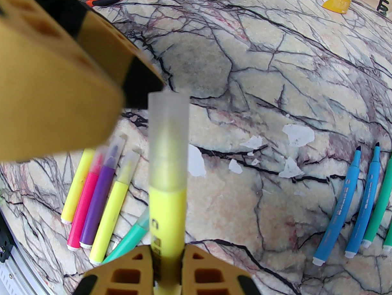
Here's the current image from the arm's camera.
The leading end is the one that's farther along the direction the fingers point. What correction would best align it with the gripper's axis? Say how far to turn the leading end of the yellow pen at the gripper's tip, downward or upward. Turn it down by 67 degrees
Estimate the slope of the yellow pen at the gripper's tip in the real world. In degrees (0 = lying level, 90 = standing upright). 26 degrees
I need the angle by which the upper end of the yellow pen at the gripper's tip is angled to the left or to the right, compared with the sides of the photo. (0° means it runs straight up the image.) Right by 1 degree
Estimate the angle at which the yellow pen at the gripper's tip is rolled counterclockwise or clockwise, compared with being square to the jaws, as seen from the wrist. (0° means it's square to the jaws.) CW by 2 degrees
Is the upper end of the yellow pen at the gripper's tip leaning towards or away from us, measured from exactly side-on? Towards
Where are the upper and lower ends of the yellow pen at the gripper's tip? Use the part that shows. [170, 91] and [165, 294]
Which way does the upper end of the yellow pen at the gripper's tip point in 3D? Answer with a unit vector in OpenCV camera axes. (0.04, -0.99, -0.15)
